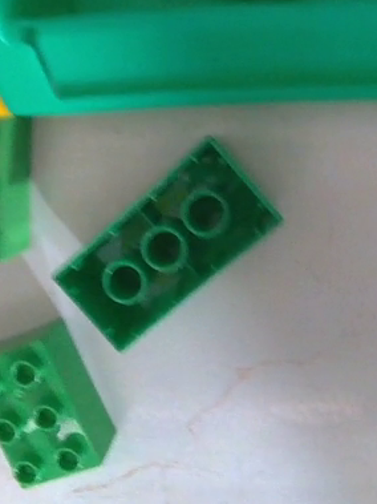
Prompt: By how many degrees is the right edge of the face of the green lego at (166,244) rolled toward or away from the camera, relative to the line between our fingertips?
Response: Toward the camera by 9 degrees.

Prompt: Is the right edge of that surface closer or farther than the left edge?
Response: Closer.

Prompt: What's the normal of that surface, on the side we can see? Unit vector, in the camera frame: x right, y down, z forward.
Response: [-0.17, 0.17, -0.97]

